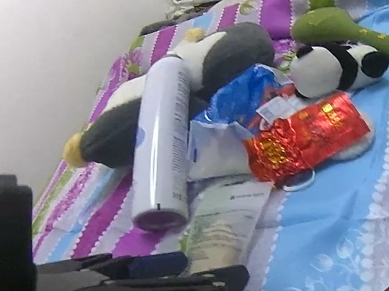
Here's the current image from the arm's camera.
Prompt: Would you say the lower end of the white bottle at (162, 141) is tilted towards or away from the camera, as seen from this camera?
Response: towards the camera

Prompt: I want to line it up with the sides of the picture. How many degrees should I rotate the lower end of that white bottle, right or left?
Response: turn it 5 degrees right

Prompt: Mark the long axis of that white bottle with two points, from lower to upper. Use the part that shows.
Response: (160, 231) and (175, 53)

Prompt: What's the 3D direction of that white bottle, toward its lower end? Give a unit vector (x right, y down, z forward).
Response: (0.01, 0.82, -0.57)

